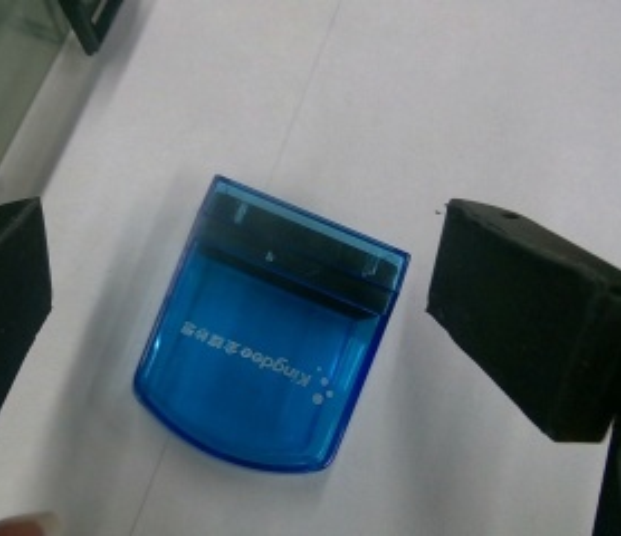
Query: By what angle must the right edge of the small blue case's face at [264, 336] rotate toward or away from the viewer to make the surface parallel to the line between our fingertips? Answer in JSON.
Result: {"turn": "toward", "degrees": 2}
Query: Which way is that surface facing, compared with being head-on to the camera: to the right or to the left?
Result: Right
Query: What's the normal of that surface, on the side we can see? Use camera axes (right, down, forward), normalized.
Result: [0.23, -0.18, -0.96]
